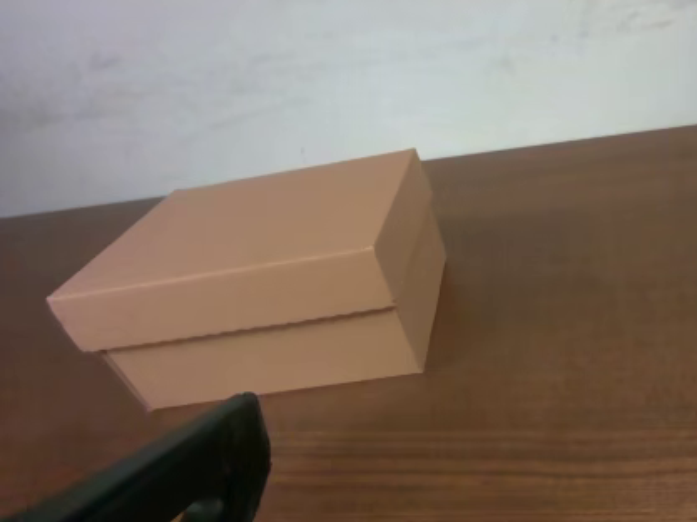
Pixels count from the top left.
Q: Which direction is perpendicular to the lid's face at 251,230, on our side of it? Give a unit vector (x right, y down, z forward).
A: (-0.34, -0.81, -0.49)
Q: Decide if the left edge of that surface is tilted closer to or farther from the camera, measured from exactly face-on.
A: Farther from the camera.
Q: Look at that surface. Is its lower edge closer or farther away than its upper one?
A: Closer.
